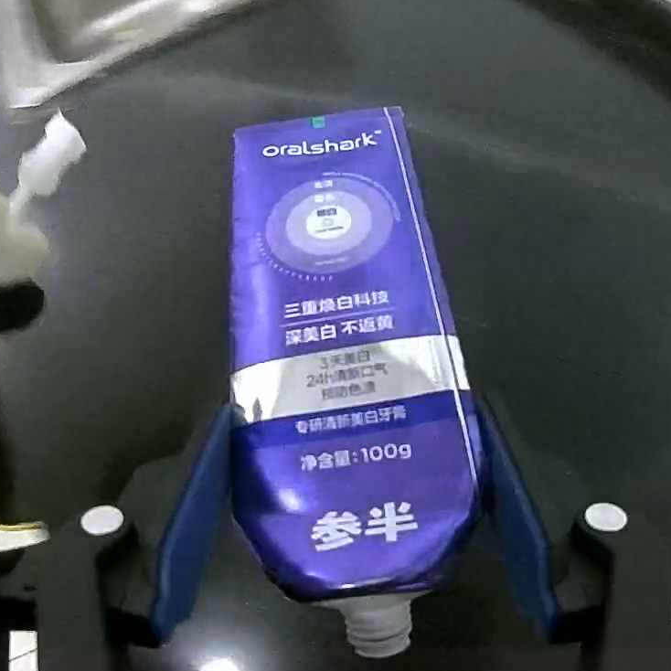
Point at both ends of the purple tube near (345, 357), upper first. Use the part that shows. (317, 115) and (376, 598)
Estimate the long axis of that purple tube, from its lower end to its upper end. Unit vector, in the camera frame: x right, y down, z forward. (-0.10, -0.86, 0.50)
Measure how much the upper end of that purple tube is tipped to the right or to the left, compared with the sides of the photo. left by 7 degrees
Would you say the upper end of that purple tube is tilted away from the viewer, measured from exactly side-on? yep
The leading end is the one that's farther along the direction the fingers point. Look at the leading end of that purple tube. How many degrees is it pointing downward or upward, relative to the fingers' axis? up by 39 degrees
